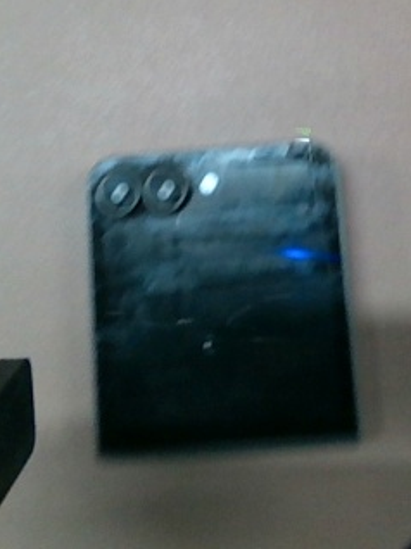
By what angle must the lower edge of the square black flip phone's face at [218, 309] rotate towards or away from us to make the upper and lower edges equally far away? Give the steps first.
Normal (right, down, forward): (-0.15, 0.09, -0.98)
Result: turn it 8° towards us
